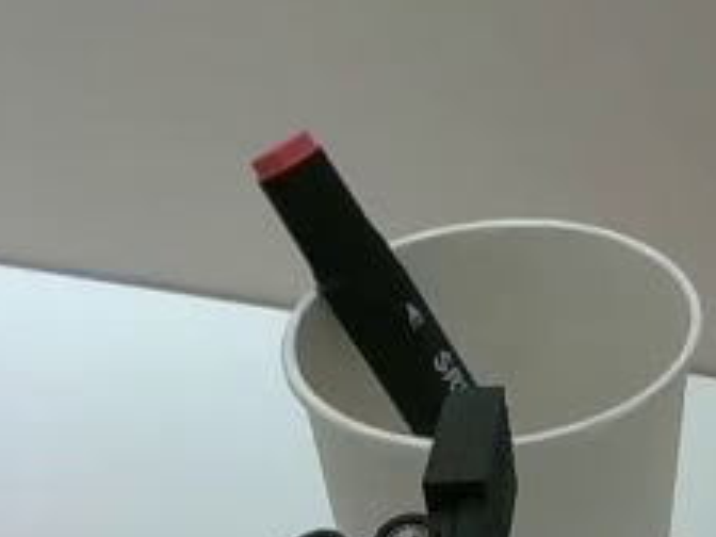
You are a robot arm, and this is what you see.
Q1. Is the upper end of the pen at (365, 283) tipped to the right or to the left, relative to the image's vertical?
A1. to the left

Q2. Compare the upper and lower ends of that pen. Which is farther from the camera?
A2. the lower end

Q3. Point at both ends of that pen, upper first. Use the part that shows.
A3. (277, 146) and (452, 420)

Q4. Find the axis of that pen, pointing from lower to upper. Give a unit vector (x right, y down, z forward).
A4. (-0.52, -0.83, -0.20)

